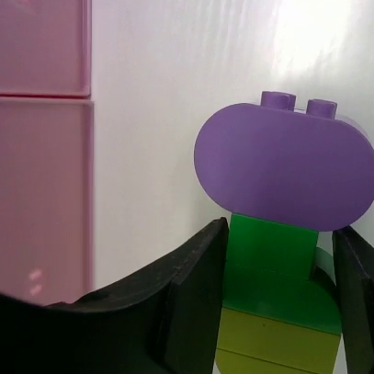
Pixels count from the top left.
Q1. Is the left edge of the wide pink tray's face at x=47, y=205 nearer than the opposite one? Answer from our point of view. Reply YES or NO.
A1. YES

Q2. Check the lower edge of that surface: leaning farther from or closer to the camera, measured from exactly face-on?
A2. farther from the camera

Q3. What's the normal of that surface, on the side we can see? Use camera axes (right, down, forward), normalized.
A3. (0.96, 0.12, -0.26)

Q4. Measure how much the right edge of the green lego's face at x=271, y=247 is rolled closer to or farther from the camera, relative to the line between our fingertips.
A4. 7 deg closer to the camera

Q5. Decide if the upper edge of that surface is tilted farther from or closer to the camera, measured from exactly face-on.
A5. closer to the camera

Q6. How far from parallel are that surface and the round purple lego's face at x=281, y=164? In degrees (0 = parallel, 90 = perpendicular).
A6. 2 deg

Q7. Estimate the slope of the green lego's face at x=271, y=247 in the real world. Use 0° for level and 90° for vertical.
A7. 5 deg

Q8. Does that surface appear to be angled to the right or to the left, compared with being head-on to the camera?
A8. to the left

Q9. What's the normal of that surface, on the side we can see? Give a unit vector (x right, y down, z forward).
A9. (-0.40, 0.24, -0.88)

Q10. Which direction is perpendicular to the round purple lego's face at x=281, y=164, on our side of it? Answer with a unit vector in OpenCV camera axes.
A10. (-0.37, 0.26, -0.89)

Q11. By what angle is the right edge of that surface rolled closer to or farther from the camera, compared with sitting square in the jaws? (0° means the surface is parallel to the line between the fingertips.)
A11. 6 deg closer to the camera

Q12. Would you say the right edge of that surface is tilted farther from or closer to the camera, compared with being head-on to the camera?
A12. closer to the camera

